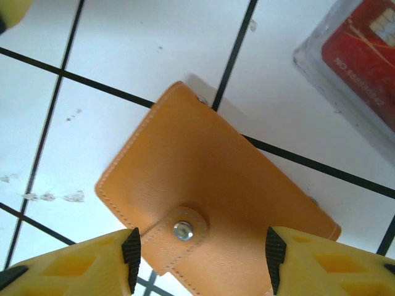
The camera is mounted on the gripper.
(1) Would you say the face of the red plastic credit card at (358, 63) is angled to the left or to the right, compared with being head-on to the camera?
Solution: To the left
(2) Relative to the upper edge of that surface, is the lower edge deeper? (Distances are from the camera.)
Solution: Yep
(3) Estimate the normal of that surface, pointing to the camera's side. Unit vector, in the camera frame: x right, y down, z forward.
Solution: x=-0.77, y=0.61, z=-0.20
